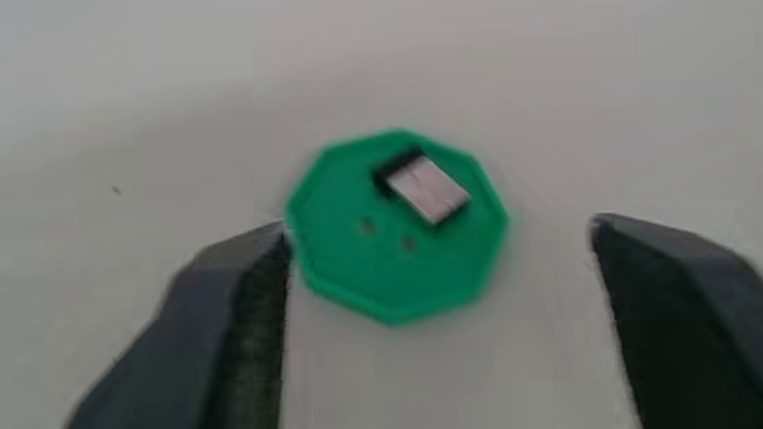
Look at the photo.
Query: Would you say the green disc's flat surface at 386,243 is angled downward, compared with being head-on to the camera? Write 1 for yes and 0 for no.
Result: 0
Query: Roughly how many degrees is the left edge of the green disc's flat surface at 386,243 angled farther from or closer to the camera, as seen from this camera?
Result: 0 degrees.
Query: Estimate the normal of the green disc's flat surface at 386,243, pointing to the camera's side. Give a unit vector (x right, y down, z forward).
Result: (0.00, -0.58, -0.81)
